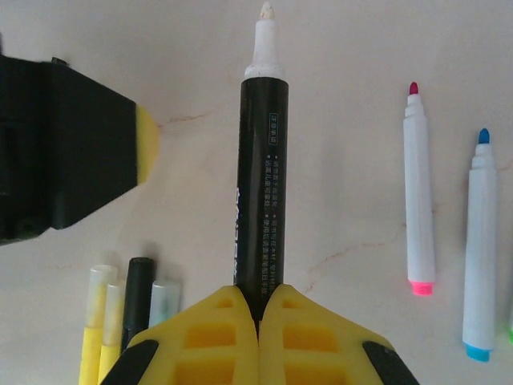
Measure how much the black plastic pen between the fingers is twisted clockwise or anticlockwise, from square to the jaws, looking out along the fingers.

Clockwise by 1°.

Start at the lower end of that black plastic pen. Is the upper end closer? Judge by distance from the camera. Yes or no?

No.

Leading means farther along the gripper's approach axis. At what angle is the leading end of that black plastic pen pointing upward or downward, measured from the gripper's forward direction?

Up by 59°.

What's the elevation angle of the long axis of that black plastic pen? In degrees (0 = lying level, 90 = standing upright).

2°.

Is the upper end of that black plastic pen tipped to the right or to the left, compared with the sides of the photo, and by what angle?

Right by 1°.

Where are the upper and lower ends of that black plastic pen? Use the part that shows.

<267, 2> and <258, 330>

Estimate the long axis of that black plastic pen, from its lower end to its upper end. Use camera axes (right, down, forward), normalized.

(0.03, -1.00, 0.07)

